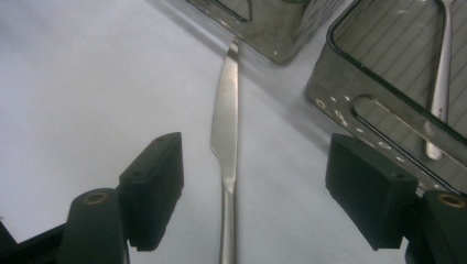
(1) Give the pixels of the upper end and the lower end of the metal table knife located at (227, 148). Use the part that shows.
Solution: (227, 38) and (227, 263)
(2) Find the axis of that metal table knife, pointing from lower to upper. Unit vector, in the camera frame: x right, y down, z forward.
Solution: (0.00, -0.98, 0.22)
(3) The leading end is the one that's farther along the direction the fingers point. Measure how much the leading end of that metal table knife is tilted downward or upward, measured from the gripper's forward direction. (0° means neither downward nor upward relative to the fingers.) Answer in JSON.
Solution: {"direction": "up", "degrees": 60}
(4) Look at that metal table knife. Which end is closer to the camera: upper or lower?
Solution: Lower
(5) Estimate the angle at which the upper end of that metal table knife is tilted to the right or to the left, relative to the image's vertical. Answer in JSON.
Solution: {"direction": "none", "degrees": 0}
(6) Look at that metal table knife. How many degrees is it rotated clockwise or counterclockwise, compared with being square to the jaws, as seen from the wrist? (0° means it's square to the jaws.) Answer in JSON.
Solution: {"direction": "none", "degrees": 0}
